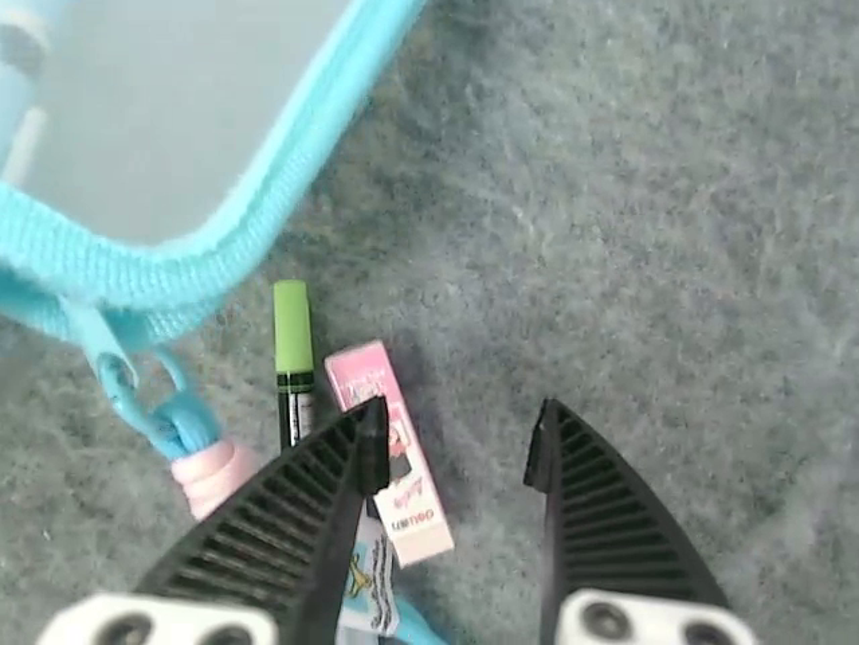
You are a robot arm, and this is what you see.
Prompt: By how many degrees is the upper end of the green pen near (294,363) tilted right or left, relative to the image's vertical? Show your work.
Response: Ends: upper (291,280); lower (297,448)
Result: 2° left

